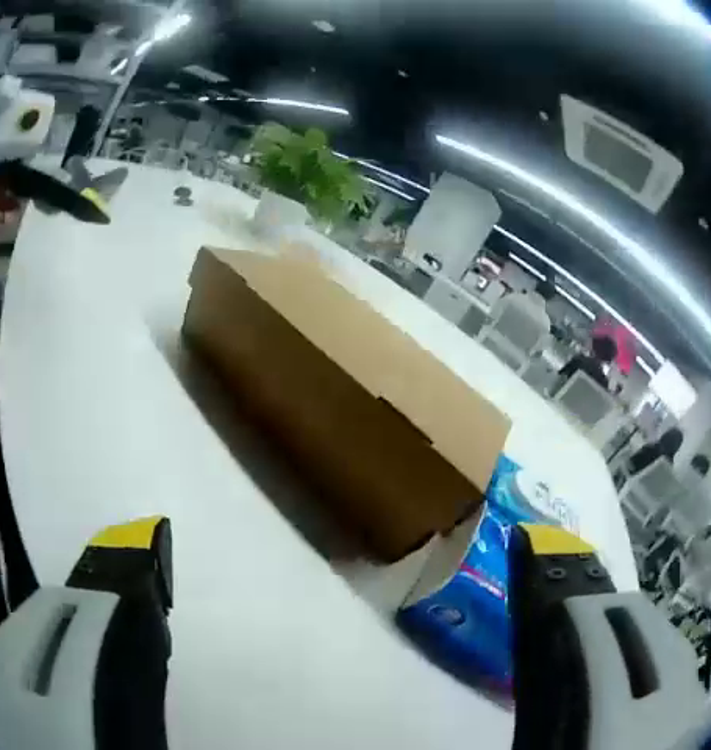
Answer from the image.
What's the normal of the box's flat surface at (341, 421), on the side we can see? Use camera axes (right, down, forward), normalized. (-0.54, 0.15, -0.83)
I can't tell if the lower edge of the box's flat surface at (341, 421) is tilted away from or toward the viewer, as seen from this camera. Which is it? Away.
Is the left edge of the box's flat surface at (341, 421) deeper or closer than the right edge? Deeper.
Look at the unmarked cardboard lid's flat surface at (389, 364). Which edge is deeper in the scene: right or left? Right.
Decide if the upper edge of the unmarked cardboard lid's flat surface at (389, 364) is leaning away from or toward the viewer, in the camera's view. Away.
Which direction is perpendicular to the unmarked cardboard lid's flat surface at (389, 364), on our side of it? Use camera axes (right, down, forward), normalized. (0.47, -0.77, -0.42)
